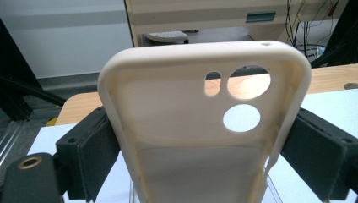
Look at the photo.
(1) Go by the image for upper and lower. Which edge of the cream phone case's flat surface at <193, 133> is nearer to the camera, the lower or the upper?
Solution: Upper
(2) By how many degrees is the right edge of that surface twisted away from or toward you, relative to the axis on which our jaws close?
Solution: 1 degree away
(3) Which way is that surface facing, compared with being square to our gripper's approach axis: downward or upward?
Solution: Down
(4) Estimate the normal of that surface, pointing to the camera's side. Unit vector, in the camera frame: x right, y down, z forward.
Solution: [0.02, 0.52, -0.86]
